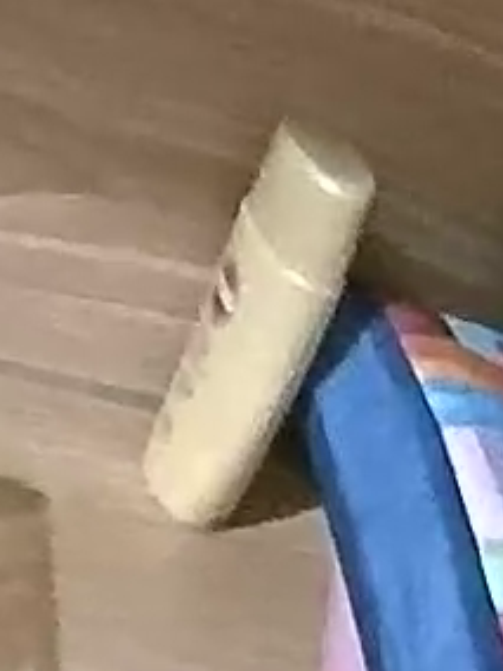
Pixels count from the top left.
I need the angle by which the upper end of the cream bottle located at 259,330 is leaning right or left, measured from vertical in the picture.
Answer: right by 22°
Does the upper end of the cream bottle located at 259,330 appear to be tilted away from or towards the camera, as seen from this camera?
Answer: towards
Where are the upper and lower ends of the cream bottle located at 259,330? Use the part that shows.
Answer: 330,138 and 177,519
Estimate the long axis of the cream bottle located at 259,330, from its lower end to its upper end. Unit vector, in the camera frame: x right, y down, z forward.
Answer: x=0.36, y=-0.82, z=-0.45
